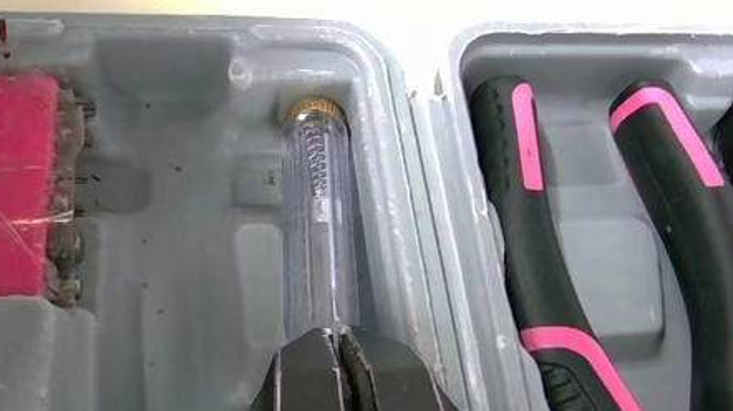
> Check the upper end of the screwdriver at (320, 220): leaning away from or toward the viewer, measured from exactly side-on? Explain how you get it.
Ends: upper (317, 96); lower (322, 338)
Axis, lower to upper (right, down, forward): x=-0.05, y=-0.86, z=0.51
Result: Away from the viewer.
